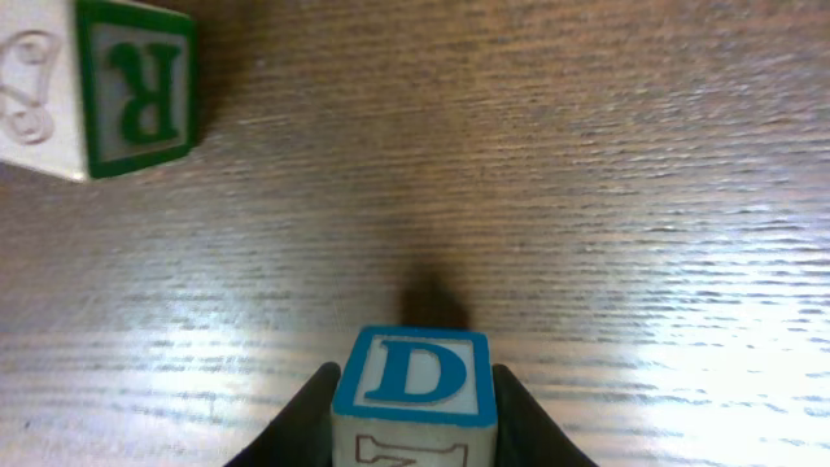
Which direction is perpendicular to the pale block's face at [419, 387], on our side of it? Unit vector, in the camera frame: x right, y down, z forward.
[0.03, -0.92, -0.39]

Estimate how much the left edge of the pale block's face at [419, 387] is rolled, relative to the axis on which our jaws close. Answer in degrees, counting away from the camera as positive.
-1

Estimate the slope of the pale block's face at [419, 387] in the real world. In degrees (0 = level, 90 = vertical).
87°

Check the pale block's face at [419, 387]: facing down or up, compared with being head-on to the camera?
up

